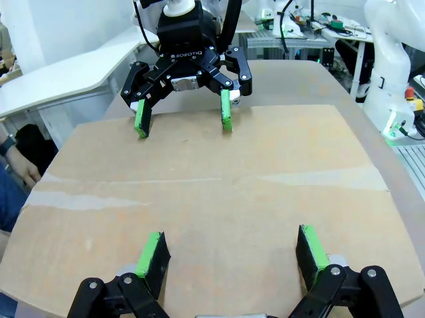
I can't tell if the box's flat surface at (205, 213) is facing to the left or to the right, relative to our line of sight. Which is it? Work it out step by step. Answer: Normal (right, down, forward): (-0.09, -0.75, -0.65)
Result: To the left
